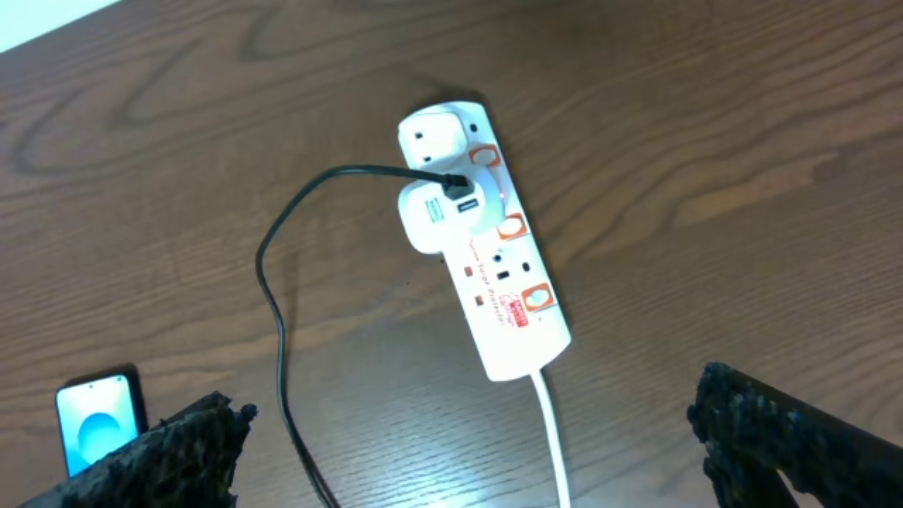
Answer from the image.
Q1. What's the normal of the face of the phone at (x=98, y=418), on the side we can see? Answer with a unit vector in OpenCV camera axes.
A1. [-0.14, -0.04, -0.99]

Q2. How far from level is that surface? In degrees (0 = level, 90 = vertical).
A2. 1°

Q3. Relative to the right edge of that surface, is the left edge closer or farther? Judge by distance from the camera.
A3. Farther

